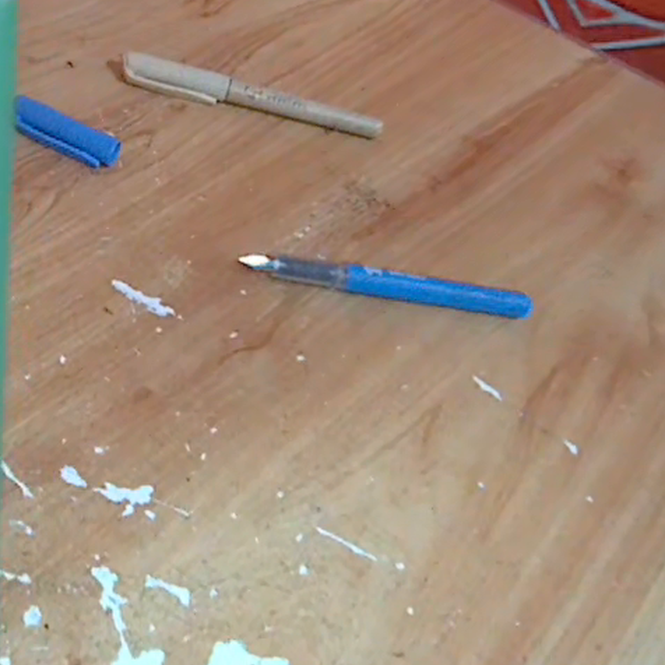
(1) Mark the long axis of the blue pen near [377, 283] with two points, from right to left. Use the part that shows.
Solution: [532, 308] and [240, 261]
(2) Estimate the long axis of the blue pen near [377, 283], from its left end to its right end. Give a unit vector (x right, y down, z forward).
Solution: x=0.95, y=0.14, z=0.30
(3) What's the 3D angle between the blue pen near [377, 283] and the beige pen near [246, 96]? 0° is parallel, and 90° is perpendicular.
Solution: 5 degrees
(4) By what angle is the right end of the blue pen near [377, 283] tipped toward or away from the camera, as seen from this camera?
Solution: 19 degrees away
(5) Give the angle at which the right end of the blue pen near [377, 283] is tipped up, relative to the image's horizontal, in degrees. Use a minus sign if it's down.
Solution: -9
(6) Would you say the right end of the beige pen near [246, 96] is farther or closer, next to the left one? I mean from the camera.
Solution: Farther
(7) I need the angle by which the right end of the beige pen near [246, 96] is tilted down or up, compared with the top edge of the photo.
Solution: 14 degrees down
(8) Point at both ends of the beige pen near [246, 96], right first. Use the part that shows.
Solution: [382, 129] and [121, 65]
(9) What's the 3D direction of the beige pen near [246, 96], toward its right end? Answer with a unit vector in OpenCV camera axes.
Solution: x=0.93, y=0.23, z=0.28
